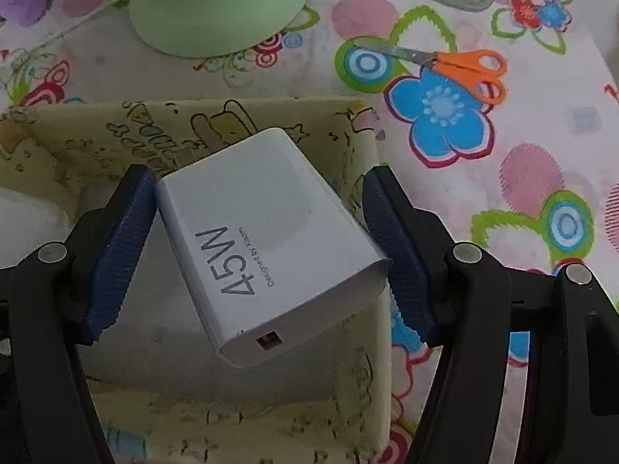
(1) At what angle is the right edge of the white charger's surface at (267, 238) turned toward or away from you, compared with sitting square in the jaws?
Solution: toward me by 10 degrees
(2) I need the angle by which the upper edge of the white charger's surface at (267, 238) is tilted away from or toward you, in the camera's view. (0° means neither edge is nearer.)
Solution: away from me by 27 degrees
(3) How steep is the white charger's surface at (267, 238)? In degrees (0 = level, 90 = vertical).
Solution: 13 degrees
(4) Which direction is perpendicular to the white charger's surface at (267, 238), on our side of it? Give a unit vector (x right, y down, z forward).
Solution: [-0.08, -0.46, -0.88]
